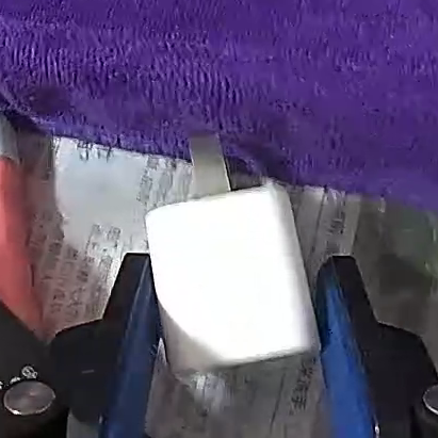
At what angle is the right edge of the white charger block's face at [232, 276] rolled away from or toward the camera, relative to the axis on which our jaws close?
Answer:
toward by 10°
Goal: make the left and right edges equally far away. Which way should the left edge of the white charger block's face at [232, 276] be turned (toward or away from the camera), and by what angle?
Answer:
turn it toward the camera by 10°
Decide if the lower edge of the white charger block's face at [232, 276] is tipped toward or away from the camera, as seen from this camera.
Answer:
toward
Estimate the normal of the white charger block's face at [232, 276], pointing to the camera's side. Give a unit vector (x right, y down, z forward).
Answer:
[-0.19, -0.26, -0.95]
